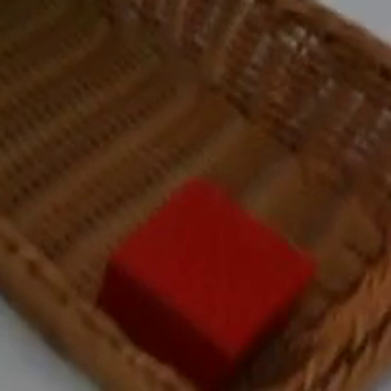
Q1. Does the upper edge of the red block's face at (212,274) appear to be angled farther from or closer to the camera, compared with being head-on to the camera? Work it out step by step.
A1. Normal (right, down, forward): [0.19, -0.59, -0.79]
Result: farther

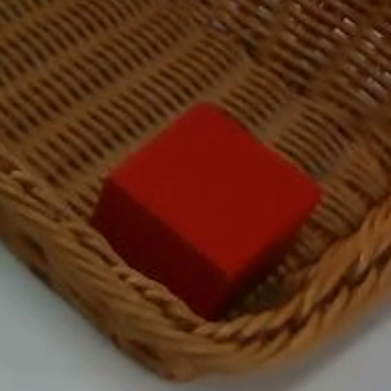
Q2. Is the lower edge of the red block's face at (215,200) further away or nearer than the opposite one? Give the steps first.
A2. Normal (right, down, forward): [0.24, -0.58, -0.78]
Result: nearer

